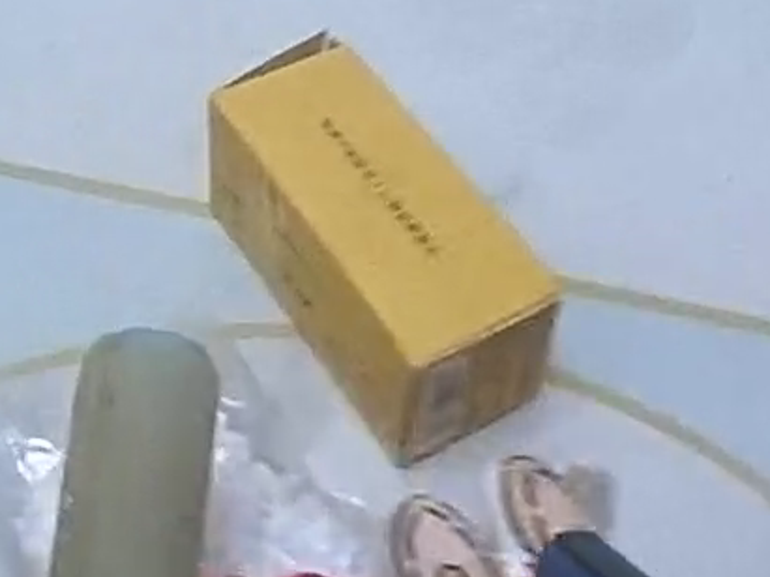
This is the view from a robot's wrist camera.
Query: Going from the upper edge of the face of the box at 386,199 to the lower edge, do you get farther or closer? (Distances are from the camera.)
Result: closer
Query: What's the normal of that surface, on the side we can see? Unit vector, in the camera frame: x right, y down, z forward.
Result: x=0.05, y=-0.59, z=-0.81
